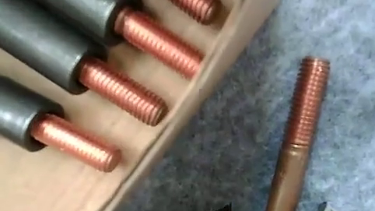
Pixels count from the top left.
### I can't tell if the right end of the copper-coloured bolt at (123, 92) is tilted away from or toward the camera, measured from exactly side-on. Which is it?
toward

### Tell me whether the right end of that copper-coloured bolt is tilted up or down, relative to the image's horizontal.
down

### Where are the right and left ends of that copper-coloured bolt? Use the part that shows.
(163, 117) and (79, 65)

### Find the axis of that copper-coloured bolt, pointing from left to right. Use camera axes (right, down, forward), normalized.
x=0.84, y=0.52, z=-0.13

